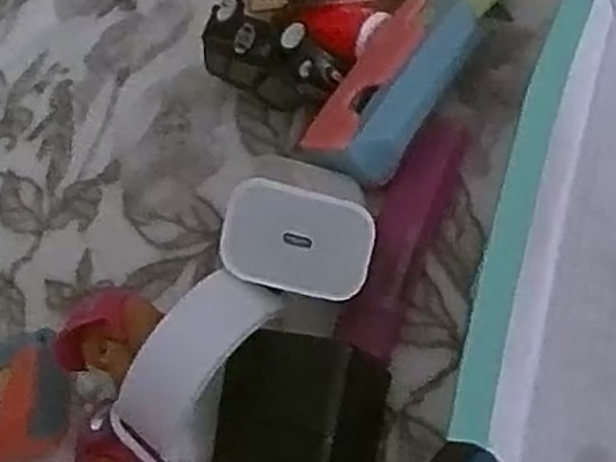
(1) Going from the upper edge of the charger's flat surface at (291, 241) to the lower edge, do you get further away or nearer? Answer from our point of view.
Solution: further away
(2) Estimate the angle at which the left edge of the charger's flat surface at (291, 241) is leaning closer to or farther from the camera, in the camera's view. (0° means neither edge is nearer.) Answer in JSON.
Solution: {"direction": "farther", "degrees": 6}
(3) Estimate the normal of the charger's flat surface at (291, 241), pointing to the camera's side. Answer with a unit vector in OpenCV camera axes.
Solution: [-0.08, 0.19, -0.98]
